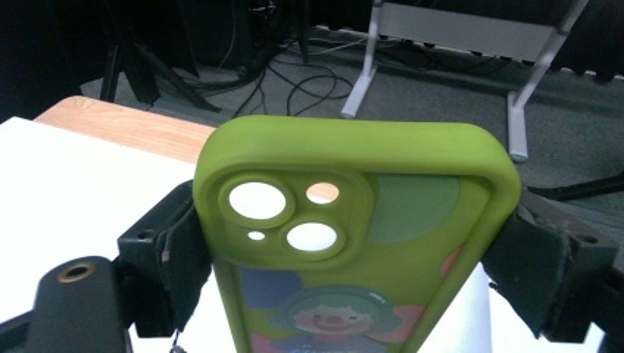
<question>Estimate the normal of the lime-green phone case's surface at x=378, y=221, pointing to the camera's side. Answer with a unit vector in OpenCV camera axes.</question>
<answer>(0.01, 0.61, -0.79)</answer>
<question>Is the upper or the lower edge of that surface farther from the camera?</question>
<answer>Lower.</answer>
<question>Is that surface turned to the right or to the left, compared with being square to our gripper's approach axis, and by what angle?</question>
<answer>0°.</answer>
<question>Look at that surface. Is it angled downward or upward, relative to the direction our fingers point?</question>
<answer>Down.</answer>
